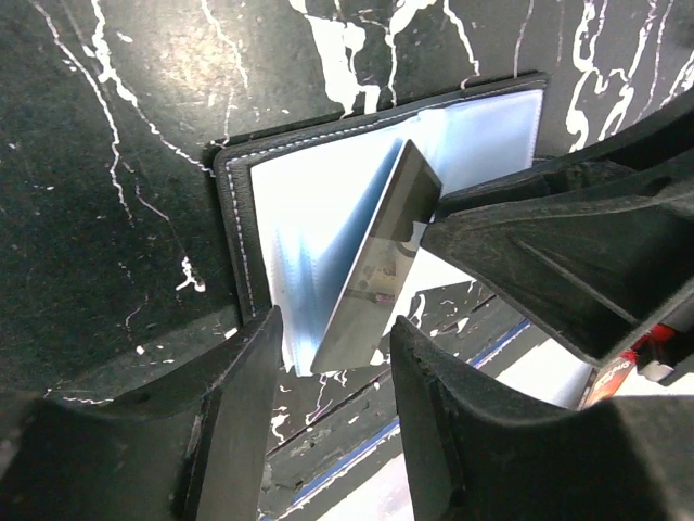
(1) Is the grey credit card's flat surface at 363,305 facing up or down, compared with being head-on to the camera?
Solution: Down
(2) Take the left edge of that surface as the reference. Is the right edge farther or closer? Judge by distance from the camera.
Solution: Farther
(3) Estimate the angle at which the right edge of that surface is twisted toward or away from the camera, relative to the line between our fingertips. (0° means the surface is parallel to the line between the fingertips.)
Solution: 31° away
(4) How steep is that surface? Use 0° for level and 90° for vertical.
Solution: 4°
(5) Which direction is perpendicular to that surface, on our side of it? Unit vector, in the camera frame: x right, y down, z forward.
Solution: [0.52, 0.50, -0.69]
